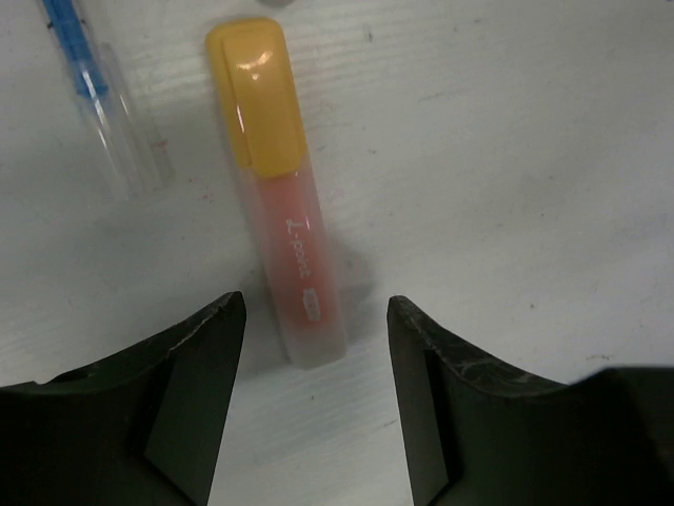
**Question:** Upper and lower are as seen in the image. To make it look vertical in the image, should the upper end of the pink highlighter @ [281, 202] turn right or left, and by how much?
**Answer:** Turn it 14 degrees right.

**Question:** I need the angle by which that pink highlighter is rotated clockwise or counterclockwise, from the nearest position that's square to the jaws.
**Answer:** 12 degrees counterclockwise.

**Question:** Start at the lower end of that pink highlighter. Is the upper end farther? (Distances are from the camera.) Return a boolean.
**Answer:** False

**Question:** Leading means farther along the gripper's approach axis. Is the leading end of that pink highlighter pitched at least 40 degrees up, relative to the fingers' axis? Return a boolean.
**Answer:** True

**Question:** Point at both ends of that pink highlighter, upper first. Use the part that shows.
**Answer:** [238, 20] and [320, 363]

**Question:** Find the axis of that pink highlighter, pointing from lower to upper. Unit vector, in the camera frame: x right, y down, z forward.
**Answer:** [-0.18, -0.91, -0.38]

